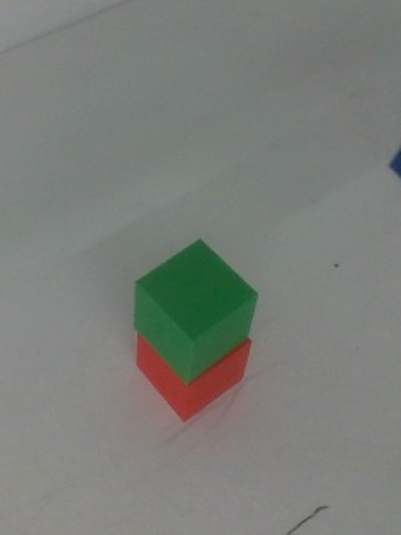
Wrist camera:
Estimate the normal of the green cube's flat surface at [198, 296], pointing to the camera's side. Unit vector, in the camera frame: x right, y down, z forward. x=0.08, y=-0.55, z=-0.83
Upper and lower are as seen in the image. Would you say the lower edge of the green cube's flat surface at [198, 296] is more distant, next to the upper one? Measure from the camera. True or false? false
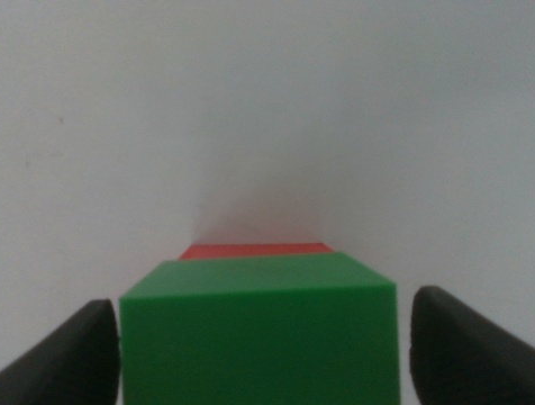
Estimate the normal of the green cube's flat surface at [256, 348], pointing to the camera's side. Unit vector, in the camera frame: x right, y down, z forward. x=0.06, y=-0.05, z=-1.00
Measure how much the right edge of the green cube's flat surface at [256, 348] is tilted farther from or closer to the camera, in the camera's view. 2 deg farther from the camera
